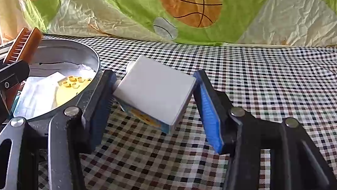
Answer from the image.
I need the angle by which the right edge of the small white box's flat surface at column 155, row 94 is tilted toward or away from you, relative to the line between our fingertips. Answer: 5 degrees toward me.
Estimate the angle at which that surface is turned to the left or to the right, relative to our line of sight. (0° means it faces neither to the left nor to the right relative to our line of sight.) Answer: 4 degrees to the left.
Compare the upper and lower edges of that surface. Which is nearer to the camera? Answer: The lower edge.
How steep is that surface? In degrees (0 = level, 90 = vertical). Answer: 33 degrees.
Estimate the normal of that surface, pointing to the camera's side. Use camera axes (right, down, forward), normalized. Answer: [-0.01, -0.35, -0.94]
